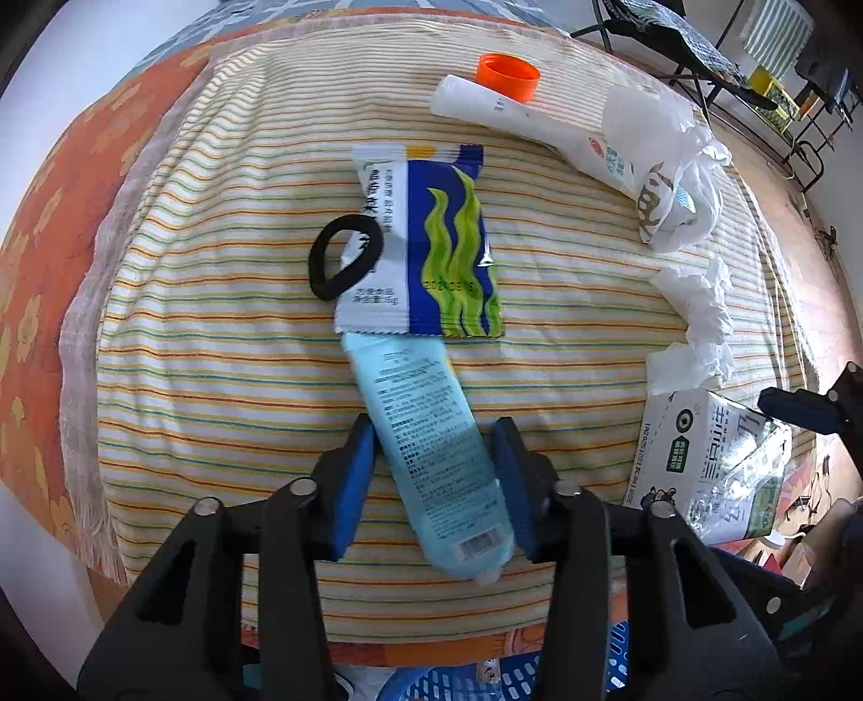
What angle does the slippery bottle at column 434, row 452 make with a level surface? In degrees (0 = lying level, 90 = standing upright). 4 deg
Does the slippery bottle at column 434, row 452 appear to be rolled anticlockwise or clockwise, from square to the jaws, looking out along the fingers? anticlockwise
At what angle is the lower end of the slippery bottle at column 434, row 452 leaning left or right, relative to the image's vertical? right by 22 deg
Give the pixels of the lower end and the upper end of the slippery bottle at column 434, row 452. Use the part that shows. column 490, row 582 and column 383, row 319
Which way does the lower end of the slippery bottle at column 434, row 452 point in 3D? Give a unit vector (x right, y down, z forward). x=0.36, y=0.89, z=-0.28
